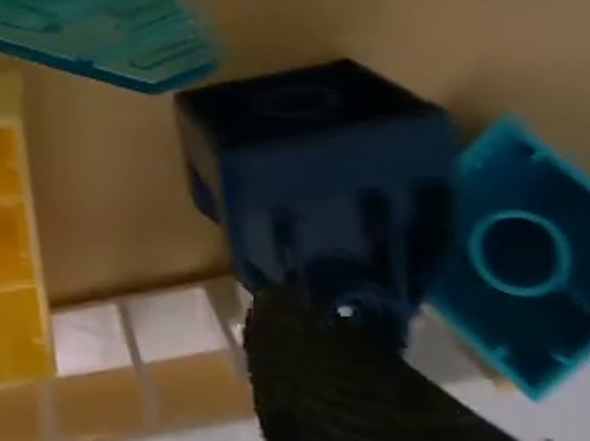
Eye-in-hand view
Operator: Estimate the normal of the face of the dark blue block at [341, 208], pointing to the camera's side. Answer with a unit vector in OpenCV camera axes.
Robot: [0.28, 0.42, -0.86]
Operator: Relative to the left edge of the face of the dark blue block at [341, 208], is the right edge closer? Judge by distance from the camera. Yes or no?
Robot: No.
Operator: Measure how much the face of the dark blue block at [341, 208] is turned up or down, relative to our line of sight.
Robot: Down by 25 degrees.
